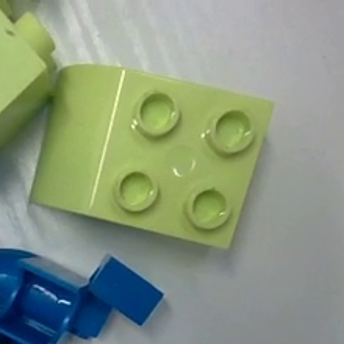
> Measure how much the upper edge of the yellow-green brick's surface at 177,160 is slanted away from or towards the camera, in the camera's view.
5° away
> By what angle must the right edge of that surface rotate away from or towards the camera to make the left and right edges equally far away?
turn it 7° towards the camera
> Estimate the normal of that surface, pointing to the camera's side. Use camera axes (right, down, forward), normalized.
x=0.12, y=-0.07, z=-0.99
